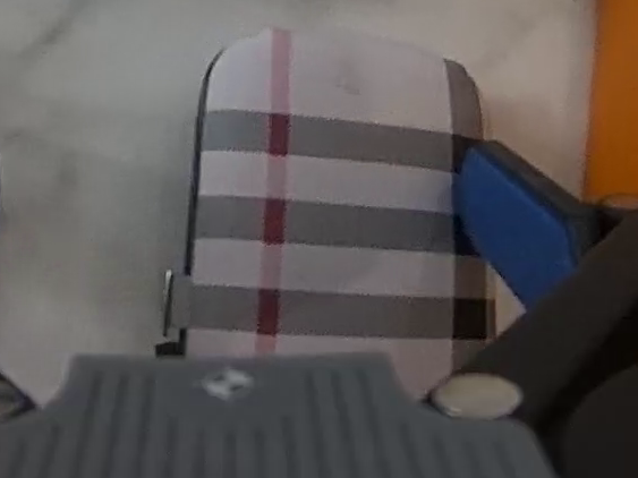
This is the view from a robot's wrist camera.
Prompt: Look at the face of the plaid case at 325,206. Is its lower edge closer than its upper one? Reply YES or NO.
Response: YES

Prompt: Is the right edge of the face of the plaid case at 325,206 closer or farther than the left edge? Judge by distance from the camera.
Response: Farther

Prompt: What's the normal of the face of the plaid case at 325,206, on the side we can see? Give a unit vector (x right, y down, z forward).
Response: [0.25, -0.17, -0.95]

